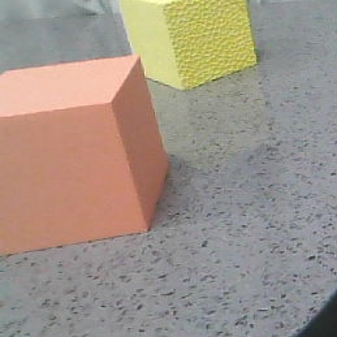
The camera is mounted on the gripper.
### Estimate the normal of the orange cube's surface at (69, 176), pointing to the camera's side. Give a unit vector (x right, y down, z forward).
[-0.11, 0.48, -0.87]

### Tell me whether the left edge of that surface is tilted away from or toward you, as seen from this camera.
away

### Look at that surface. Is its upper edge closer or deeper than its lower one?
closer

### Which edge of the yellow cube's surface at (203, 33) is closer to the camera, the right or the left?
left

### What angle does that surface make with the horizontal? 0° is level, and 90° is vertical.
89°

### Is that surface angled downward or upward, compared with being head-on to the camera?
down

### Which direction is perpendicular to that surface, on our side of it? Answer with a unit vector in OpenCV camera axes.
[0.47, 0.30, -0.83]

